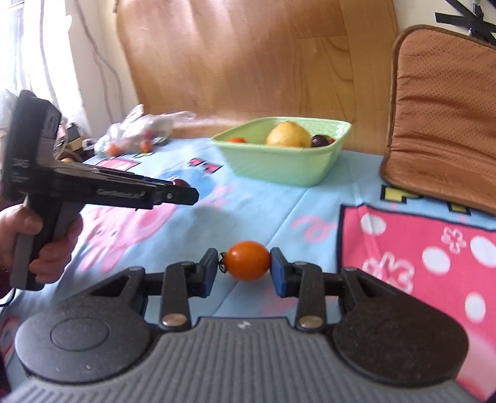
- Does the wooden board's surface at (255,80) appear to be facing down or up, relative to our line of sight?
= down
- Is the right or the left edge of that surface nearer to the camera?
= the right edge
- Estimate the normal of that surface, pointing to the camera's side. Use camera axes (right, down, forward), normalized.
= x=-0.54, y=0.57, z=-0.62
